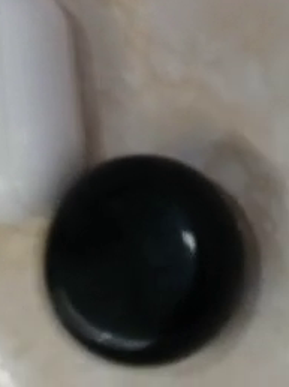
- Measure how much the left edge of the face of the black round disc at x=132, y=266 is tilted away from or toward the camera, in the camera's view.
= away by 25 deg
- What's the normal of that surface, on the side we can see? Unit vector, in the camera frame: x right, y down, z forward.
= (-0.41, -0.09, -0.91)
